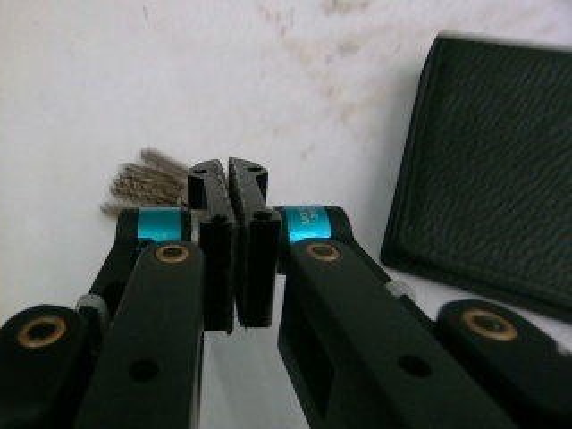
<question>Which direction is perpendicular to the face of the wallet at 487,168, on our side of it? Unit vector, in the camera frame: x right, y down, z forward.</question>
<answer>[0.04, -0.45, -0.89]</answer>
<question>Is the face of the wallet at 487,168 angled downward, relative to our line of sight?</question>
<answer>no</answer>
